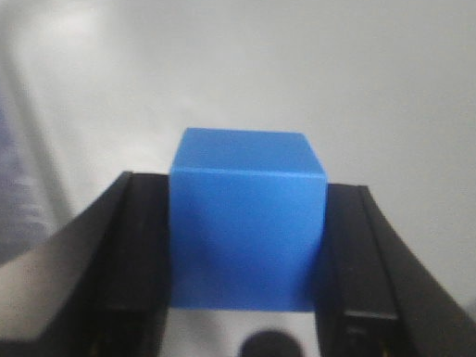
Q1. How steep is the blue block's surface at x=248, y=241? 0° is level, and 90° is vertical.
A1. 33°

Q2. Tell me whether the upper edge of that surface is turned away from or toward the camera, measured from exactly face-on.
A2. toward

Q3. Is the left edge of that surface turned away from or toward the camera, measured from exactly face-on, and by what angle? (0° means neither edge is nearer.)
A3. toward by 2°

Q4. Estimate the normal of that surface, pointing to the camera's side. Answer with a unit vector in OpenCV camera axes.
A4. x=0.02, y=0.38, z=-0.92

